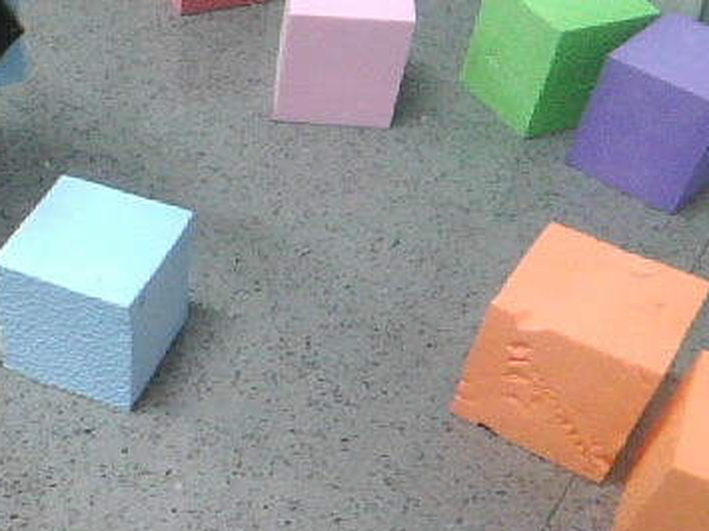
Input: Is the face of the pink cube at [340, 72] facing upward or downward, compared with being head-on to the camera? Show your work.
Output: Normal (right, down, forward): x=0.03, y=0.65, z=-0.76
Result: down
